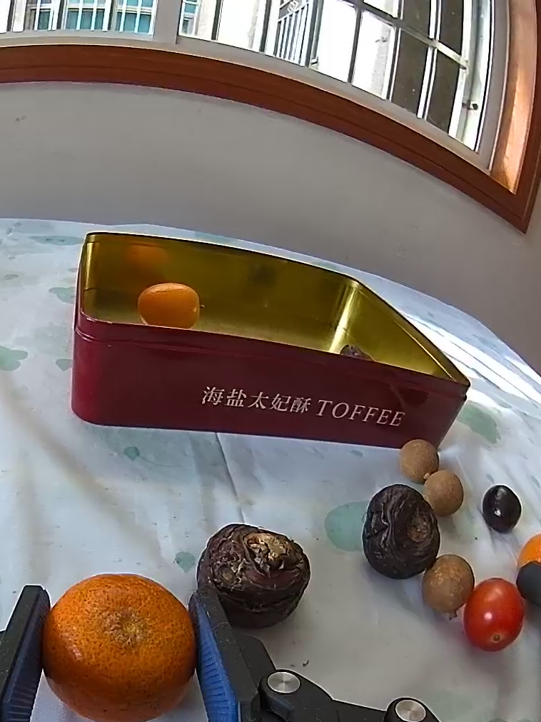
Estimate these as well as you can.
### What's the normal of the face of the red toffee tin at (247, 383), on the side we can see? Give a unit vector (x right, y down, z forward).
(0.32, 0.47, -0.82)

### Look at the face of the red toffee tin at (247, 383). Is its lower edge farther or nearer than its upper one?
Farther.

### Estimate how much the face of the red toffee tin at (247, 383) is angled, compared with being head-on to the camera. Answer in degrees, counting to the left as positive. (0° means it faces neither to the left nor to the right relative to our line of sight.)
-18

